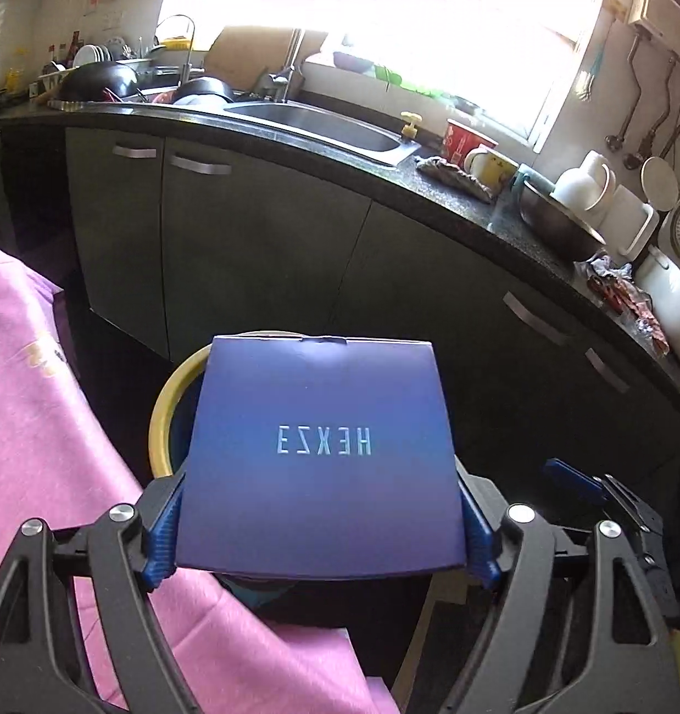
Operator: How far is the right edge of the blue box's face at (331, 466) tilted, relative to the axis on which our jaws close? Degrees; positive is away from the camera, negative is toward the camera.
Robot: 2
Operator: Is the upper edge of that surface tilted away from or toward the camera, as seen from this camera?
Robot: Away from the camera.
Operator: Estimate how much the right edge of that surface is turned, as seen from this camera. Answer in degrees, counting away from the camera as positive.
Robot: 5
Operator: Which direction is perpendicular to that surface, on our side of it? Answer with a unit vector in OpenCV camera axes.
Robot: [0.10, -0.60, -0.79]
